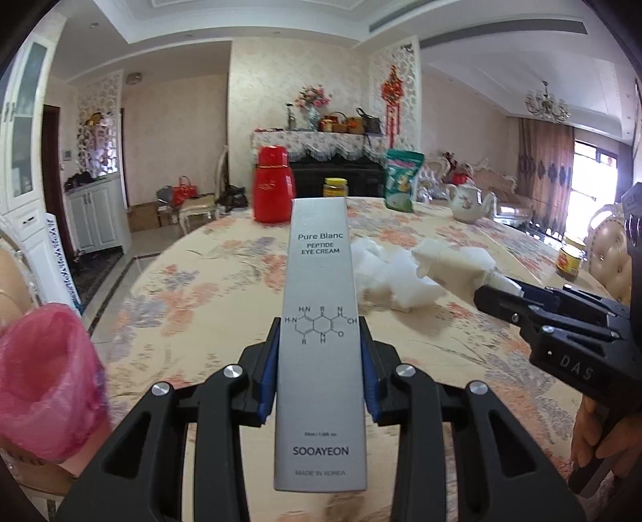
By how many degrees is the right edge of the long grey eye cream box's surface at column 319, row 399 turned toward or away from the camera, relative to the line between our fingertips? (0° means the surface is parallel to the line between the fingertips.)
toward the camera by 3°
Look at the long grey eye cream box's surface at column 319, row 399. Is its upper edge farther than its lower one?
yes
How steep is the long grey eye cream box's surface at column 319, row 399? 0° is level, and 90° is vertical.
25°
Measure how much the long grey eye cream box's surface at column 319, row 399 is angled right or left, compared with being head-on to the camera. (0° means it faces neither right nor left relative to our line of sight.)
left by 2°
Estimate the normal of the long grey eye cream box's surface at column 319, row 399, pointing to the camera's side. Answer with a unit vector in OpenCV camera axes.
x=-0.03, y=-0.64, z=-0.76
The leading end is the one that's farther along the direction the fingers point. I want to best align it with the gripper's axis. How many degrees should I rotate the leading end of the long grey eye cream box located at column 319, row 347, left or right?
turn it right by 1°
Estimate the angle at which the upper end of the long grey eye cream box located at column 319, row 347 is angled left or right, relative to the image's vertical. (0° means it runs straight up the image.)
left by 1°
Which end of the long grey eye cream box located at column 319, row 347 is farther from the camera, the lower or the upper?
the upper end
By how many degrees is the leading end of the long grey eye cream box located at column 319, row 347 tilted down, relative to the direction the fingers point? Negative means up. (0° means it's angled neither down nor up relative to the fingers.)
-36
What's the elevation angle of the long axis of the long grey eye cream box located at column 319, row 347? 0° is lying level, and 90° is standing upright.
26°
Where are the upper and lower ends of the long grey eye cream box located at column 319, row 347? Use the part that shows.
column 317, row 197 and column 322, row 492
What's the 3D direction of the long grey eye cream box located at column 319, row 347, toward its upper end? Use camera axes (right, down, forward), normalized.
x=-0.02, y=-0.78, z=0.63
